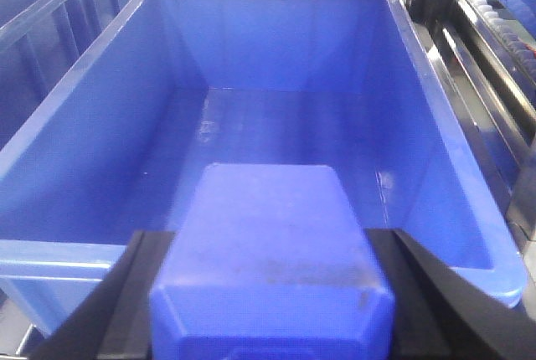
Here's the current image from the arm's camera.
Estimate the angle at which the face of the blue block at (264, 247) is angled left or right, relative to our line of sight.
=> 1° right
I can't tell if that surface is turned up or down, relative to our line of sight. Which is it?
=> up
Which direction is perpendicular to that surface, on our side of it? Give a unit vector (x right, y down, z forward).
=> [0.02, -0.89, -0.46]
